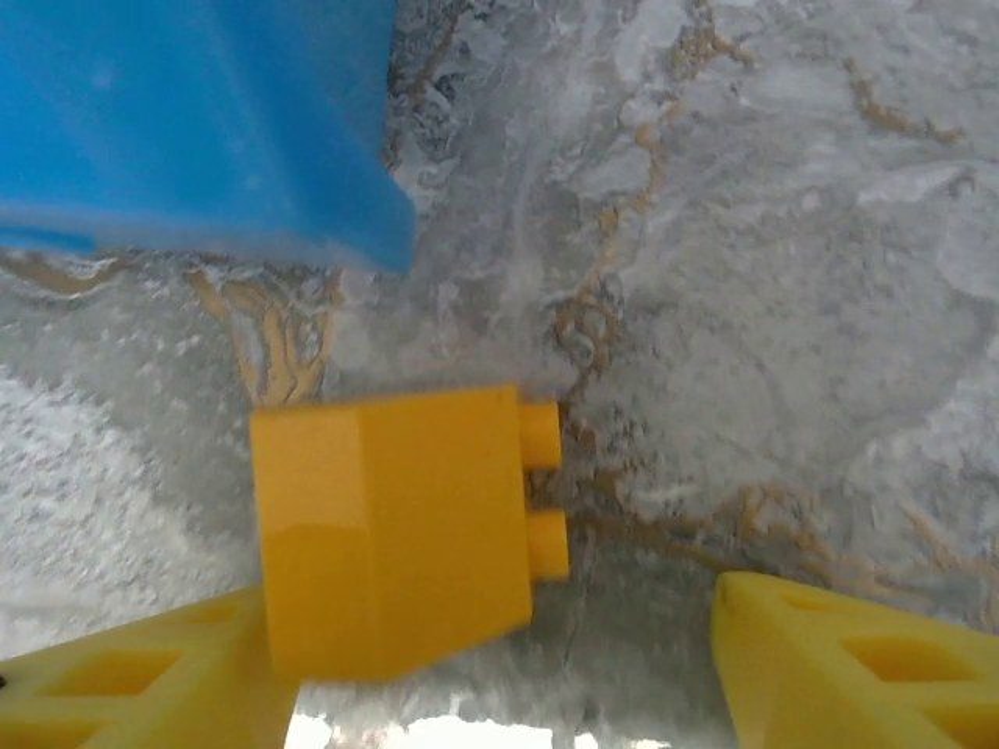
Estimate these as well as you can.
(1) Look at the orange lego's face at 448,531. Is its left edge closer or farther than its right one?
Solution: closer
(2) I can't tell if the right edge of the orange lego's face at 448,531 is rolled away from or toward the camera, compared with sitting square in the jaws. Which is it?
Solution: away
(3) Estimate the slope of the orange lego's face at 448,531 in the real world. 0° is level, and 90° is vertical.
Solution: 43 degrees
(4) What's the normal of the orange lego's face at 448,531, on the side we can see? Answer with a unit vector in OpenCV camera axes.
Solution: [0.61, -0.02, -0.79]
